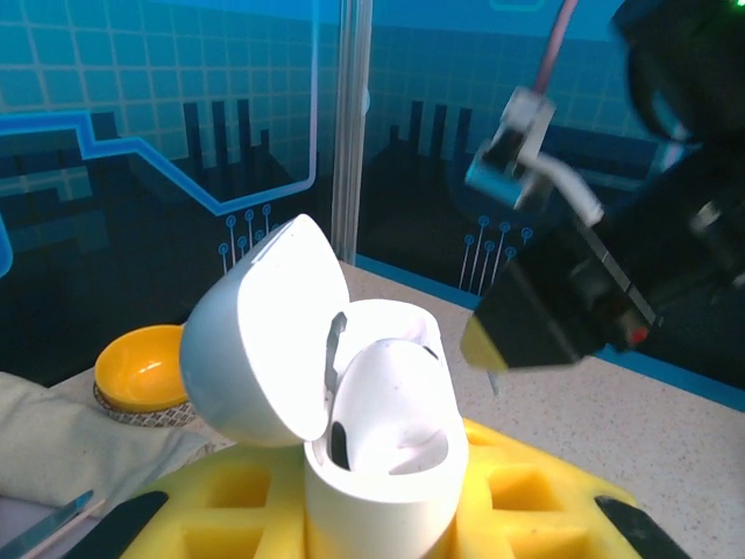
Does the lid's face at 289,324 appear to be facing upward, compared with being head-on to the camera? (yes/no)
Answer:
yes
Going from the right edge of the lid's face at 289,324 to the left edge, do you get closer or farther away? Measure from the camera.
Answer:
closer
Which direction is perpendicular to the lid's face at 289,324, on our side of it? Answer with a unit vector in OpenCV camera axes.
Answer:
x=0.91, y=-0.39, z=-0.17
